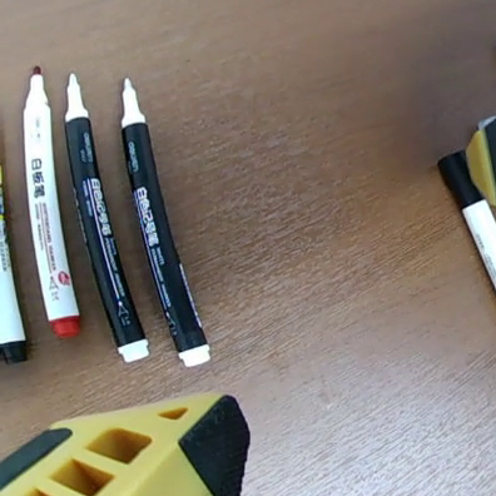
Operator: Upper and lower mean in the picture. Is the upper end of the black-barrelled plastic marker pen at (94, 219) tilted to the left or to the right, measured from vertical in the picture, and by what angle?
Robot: to the left by 13°
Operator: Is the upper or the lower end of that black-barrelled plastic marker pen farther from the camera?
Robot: the upper end
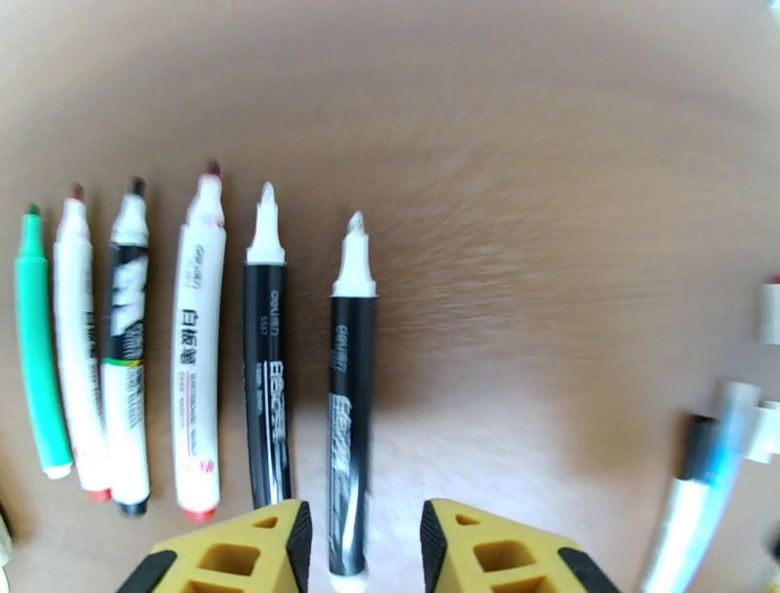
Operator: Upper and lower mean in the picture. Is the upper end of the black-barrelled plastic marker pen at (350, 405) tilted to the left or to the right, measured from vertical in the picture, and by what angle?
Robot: to the right by 2°
